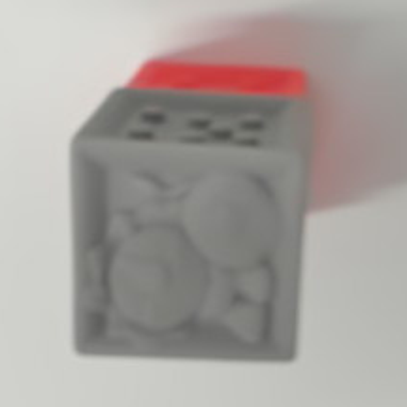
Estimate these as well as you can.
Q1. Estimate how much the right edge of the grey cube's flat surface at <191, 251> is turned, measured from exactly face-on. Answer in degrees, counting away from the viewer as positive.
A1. -6

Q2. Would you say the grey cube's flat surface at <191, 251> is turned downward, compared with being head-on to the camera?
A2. Yes

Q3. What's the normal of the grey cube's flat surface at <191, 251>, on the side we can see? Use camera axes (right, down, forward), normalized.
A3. x=-0.08, y=0.30, z=-0.95

